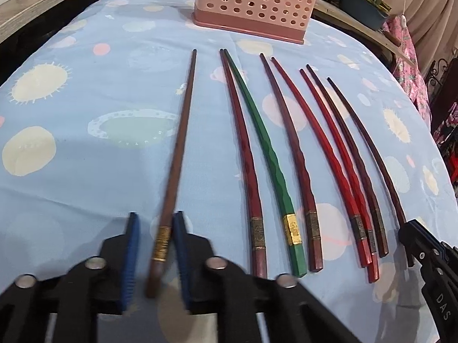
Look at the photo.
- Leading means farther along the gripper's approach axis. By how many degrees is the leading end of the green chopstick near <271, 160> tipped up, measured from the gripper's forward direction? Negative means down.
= 39
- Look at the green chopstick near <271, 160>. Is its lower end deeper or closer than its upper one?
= Closer.
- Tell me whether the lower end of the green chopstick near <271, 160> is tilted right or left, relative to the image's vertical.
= Right.
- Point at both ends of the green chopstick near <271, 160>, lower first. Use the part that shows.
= <300, 277> and <224, 49>
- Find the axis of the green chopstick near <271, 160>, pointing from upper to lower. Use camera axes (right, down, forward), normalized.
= [0.19, 0.84, -0.51]
